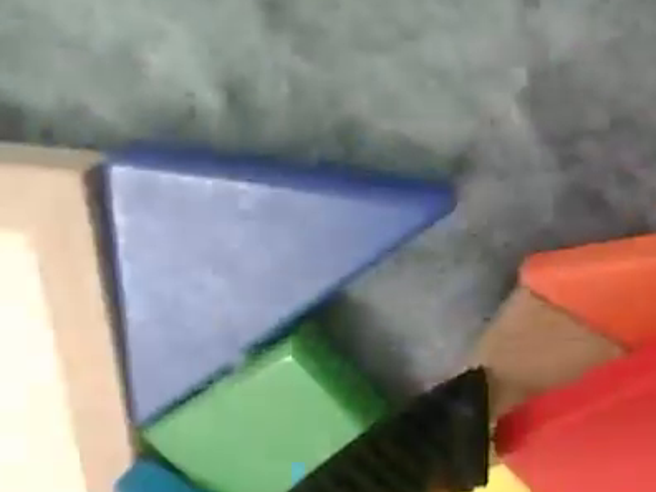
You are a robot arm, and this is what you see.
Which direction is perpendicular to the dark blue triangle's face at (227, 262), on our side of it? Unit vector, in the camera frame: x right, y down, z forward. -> (-0.24, 0.44, -0.86)
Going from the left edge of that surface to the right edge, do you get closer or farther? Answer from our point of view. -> Closer
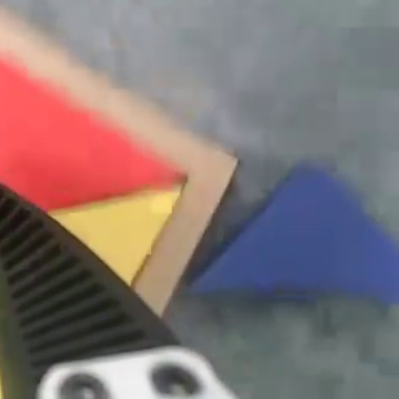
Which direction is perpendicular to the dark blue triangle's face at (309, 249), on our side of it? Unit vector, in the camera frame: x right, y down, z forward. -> (0.33, -0.05, -0.94)
